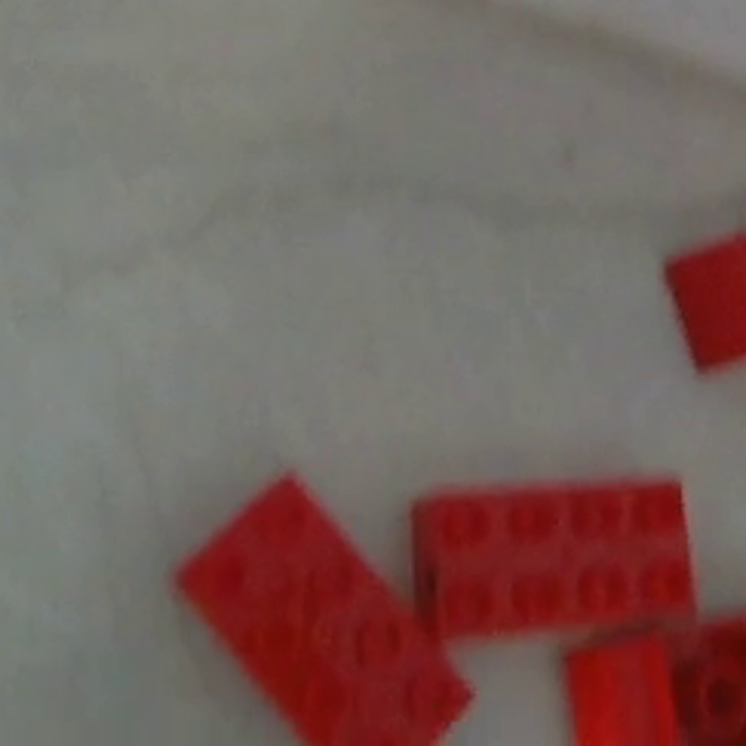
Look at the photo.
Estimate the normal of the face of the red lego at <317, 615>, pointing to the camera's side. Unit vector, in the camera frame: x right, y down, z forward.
(0.18, -0.15, -0.97)

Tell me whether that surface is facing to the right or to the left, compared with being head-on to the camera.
Right

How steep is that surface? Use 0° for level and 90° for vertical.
2 deg

